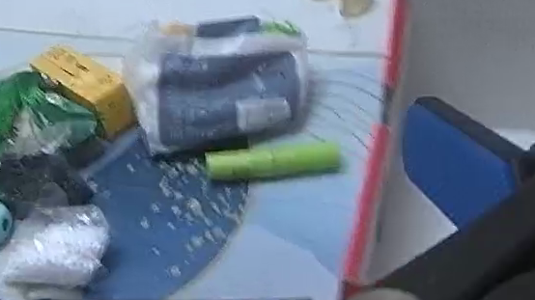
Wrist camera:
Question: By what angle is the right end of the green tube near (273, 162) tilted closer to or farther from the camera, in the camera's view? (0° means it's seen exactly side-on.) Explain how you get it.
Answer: Ends: right (341, 156); left (205, 167)
Axis, left to right (right, down, forward): x=1.00, y=-0.08, z=0.06
Result: 4° farther from the camera

